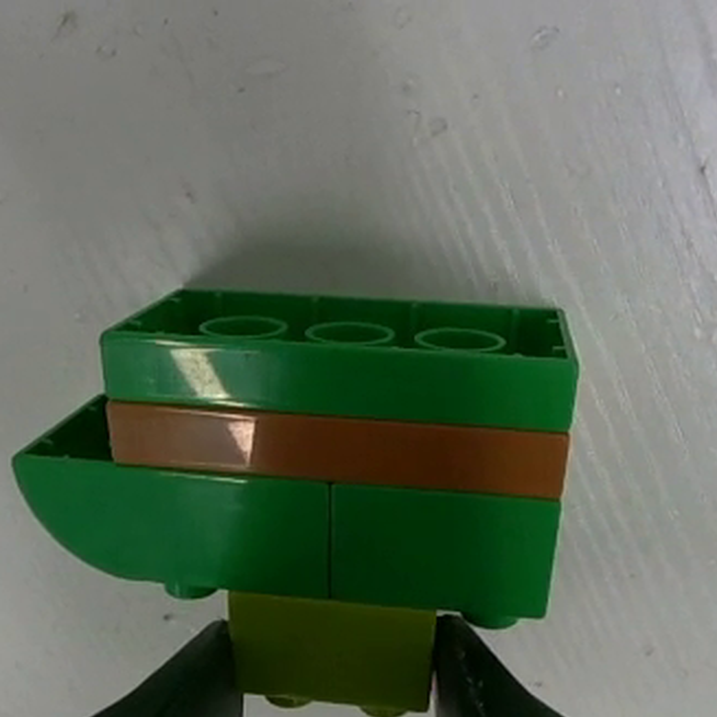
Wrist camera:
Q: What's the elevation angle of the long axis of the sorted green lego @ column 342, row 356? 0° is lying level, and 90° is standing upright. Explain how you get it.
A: Ends: right column 577, row 379; left column 102, row 334
Axis, left to right (right, down, forward): (0.98, 0.09, -0.18)
Up: (-0.16, 0.26, -0.95)
Result: 2 degrees
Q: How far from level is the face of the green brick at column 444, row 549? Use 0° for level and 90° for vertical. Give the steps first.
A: Normal (right, down, forward): (-0.12, 0.24, -0.96)
Up: (-0.16, 0.26, -0.95)
Result: 3 degrees
